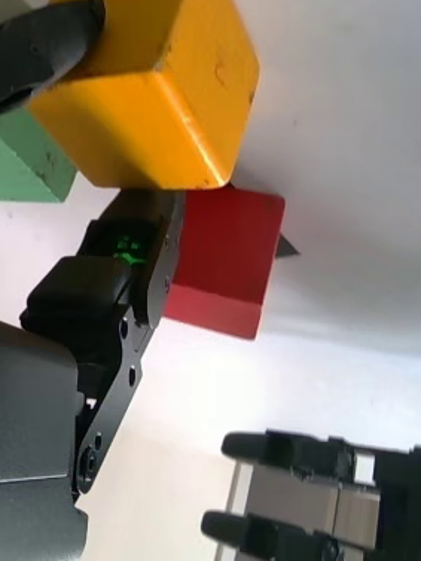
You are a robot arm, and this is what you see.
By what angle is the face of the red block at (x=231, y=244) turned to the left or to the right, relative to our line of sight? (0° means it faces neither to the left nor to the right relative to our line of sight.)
To the right by 2 degrees

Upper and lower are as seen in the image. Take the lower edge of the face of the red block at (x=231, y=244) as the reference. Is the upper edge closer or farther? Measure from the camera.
Farther

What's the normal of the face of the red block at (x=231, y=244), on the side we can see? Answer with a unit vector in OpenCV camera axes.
(0.00, -0.38, -0.93)

